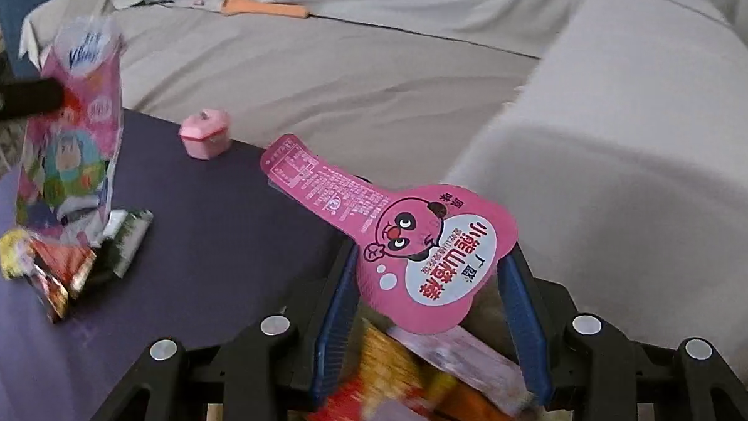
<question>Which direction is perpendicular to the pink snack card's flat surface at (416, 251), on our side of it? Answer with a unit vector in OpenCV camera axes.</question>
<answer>x=-0.22, y=-0.61, z=-0.76</answer>
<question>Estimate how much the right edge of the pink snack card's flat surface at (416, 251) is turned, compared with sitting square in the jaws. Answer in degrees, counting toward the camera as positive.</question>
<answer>7</answer>
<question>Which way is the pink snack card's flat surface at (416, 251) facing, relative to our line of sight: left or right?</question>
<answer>left</answer>
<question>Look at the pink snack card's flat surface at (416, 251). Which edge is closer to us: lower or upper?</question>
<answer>the lower edge</answer>
